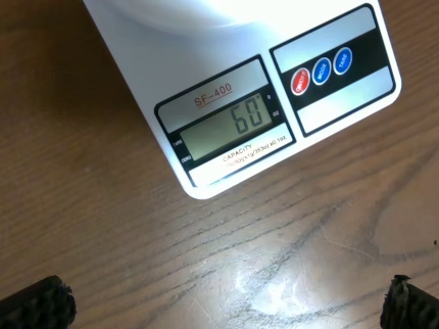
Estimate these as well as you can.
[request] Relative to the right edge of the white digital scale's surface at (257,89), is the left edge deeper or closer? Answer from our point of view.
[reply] Closer.
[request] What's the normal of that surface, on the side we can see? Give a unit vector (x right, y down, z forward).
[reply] (0.15, 0.16, -0.98)
